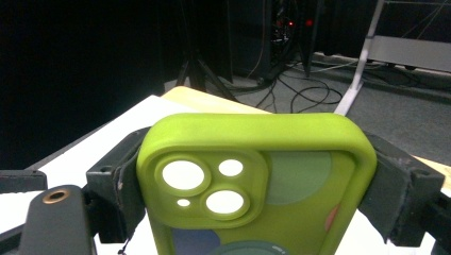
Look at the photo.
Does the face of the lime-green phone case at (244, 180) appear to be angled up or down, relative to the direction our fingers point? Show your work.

Normal (right, down, forward): [0.04, 0.47, -0.88]
Fingers: [-0.01, -0.31, 0.95]
Result: Down.

